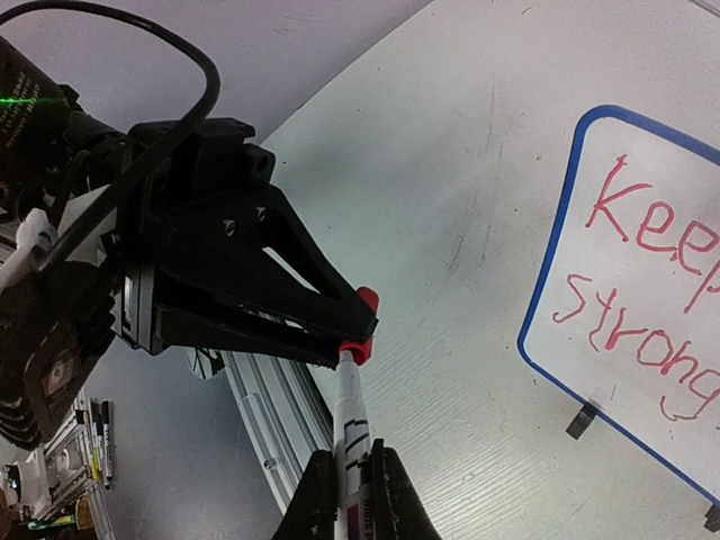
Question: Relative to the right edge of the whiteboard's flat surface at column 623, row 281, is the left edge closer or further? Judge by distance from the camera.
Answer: further

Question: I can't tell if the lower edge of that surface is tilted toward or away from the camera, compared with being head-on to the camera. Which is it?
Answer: away

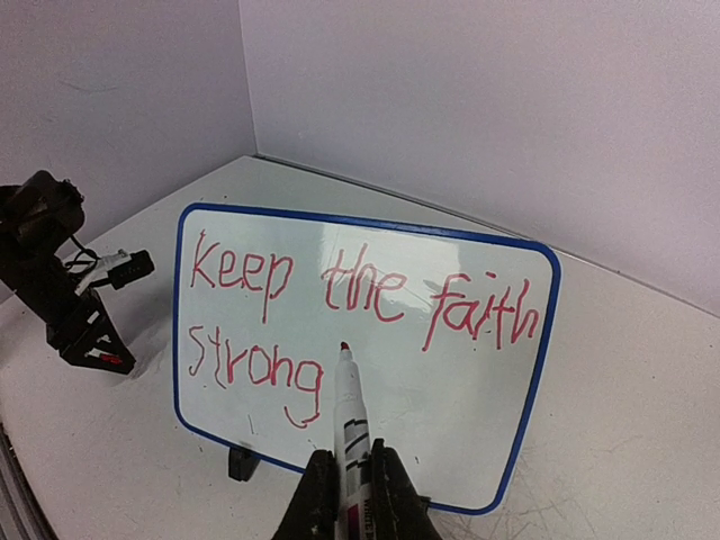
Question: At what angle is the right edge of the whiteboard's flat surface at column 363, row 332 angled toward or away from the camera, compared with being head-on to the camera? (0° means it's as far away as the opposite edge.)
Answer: 16 deg toward

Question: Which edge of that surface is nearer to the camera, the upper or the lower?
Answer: upper

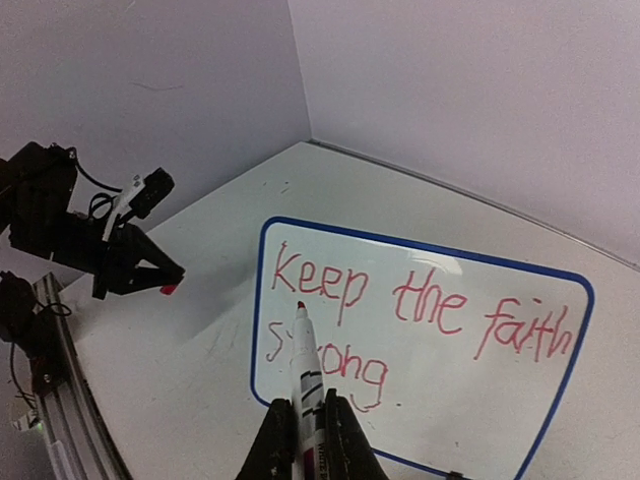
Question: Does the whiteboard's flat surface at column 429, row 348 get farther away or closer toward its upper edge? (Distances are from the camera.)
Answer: closer

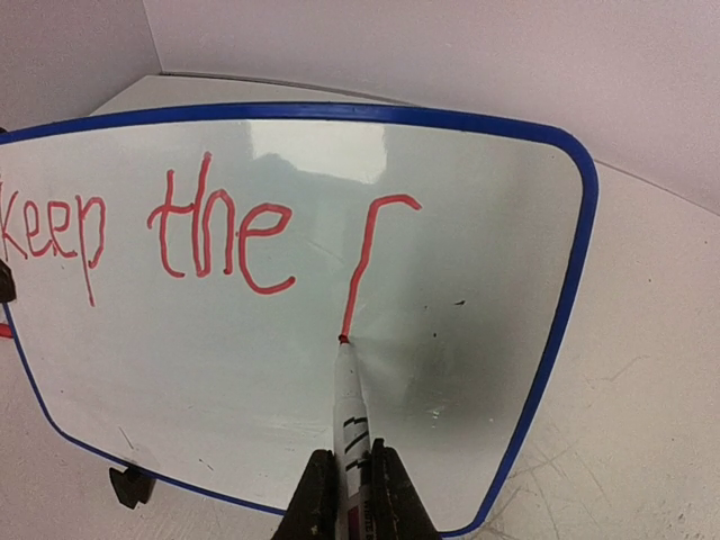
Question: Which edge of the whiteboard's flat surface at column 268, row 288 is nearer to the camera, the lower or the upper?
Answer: upper

